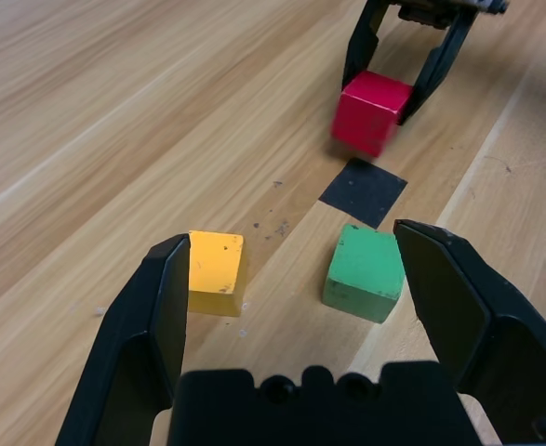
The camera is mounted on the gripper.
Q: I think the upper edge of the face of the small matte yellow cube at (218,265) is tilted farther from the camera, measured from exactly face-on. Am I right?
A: yes
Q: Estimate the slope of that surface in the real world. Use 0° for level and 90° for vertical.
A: 1 degree
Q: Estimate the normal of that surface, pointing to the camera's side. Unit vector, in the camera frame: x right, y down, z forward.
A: [-0.02, -0.54, -0.84]
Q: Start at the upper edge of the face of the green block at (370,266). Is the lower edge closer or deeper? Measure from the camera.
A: closer
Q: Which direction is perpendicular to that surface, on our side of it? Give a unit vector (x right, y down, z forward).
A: [-0.05, -0.54, -0.84]
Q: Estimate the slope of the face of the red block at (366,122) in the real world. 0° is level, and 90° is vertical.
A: 82 degrees
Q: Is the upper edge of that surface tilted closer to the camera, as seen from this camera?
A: yes
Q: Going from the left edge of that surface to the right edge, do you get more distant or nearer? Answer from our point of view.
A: nearer
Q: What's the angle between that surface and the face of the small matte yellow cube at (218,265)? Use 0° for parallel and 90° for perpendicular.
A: 82 degrees
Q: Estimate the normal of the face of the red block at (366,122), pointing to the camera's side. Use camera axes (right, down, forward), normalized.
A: [-0.53, 0.63, -0.57]
